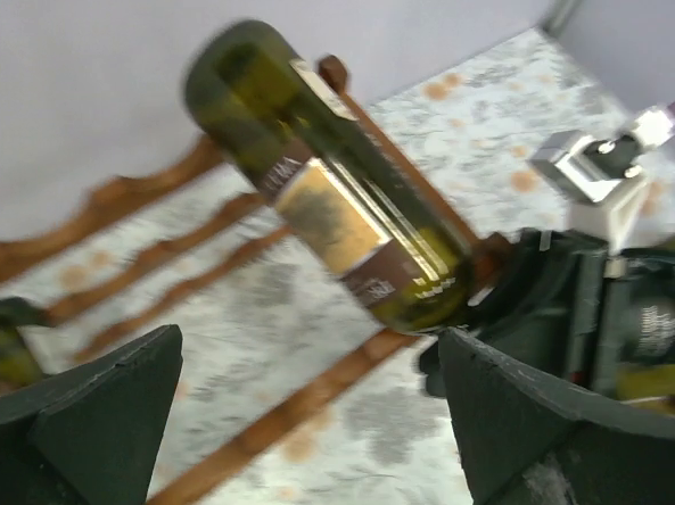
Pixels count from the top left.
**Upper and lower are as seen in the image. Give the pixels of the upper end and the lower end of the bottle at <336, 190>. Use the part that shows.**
<210, 41> and <450, 327>

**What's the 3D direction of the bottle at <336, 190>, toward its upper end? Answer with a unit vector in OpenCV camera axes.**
x=-0.64, y=-0.76, z=-0.05

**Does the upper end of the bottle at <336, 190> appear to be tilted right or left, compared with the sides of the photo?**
Left

